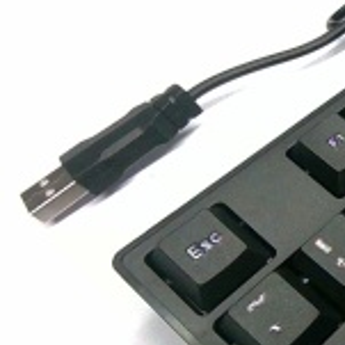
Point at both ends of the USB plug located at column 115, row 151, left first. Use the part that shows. column 31, row 214 and column 187, row 96
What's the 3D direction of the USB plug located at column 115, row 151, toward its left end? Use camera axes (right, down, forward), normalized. x=-0.72, y=0.69, z=-0.04
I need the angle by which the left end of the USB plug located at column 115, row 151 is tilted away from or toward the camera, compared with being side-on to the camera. 0°
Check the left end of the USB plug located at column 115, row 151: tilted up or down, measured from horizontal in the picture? down
